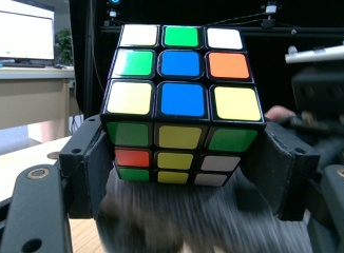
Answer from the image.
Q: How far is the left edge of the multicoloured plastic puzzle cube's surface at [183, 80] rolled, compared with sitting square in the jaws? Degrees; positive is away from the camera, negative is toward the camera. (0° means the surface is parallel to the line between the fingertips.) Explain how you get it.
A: Normal (right, down, forward): [0.05, -0.50, -0.86]
Line between the fingertips: [1.00, 0.00, 0.08]
Result: 1
